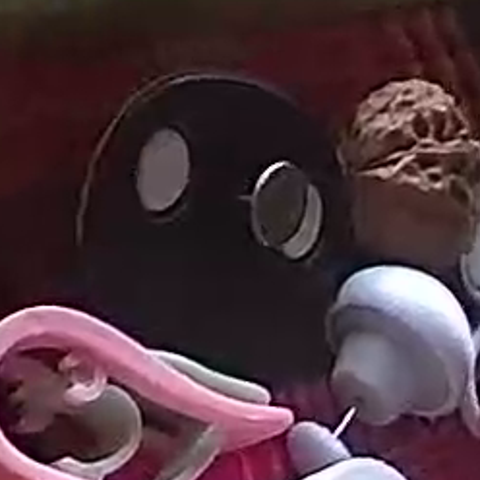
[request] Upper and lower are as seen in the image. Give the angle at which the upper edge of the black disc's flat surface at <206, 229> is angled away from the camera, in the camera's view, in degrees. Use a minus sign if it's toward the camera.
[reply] -4
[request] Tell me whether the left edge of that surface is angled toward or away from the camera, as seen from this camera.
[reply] toward
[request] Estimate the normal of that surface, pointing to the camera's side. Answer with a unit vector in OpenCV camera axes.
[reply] x=0.62, y=0.07, z=-0.78
